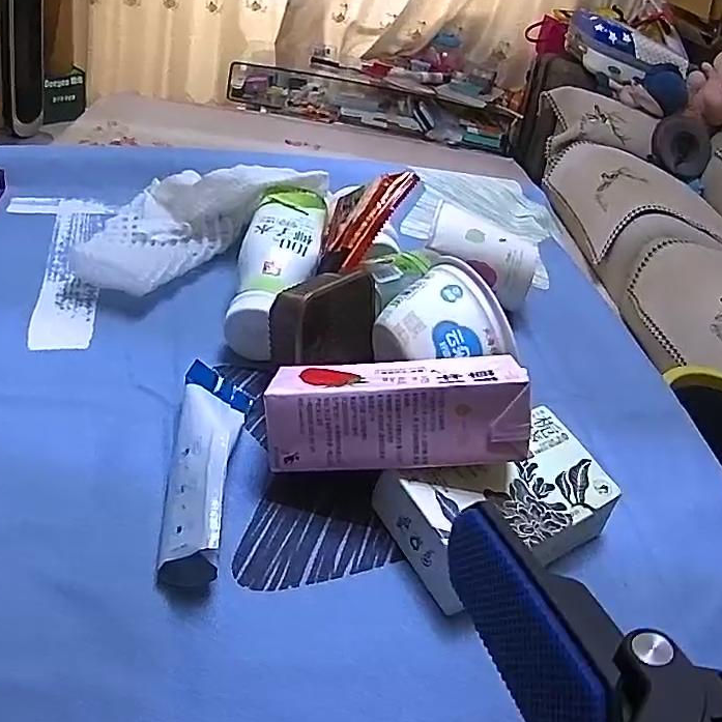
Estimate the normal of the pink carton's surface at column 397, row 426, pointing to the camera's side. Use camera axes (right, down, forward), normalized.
(-0.01, 0.25, -0.97)
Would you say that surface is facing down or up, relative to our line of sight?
down
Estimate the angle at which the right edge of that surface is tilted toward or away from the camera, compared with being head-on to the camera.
3° away
